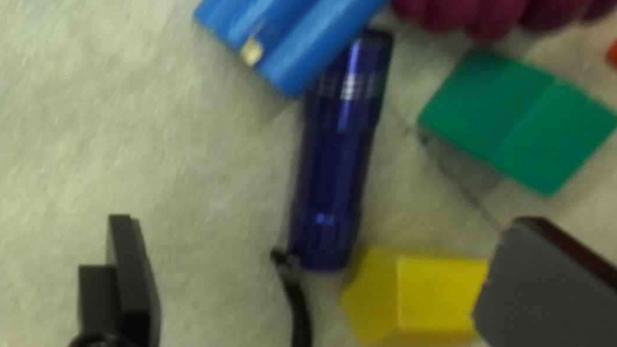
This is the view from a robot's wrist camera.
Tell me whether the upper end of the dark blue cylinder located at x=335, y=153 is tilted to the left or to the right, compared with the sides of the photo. right
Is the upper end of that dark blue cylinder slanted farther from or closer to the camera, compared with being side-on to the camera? closer
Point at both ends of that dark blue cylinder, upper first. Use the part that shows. x=356, y=29 and x=316, y=271
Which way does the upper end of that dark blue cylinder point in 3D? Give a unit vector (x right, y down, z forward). x=0.11, y=-0.90, z=-0.43
